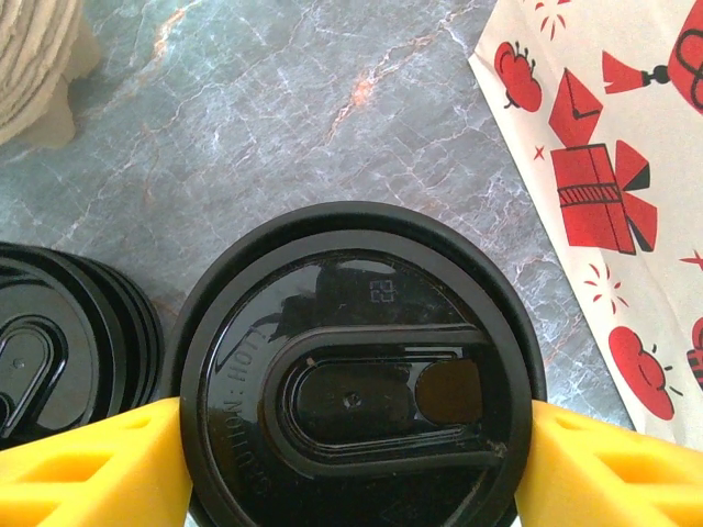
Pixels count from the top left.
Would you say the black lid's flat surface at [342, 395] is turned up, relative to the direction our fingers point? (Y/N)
Y
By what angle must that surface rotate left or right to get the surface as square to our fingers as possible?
turn it 2° left
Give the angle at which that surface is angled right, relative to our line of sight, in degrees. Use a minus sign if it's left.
0
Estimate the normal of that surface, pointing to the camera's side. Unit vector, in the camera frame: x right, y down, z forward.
(0.01, -0.15, -0.99)
